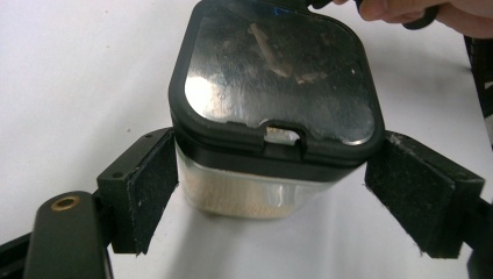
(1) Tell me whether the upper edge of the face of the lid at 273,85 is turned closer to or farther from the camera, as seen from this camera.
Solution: farther
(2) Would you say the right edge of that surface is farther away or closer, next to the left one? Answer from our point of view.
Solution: farther away
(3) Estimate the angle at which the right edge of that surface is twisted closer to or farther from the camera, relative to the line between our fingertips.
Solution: 9 deg farther
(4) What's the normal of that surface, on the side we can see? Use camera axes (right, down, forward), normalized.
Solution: (0.16, -0.47, -0.87)
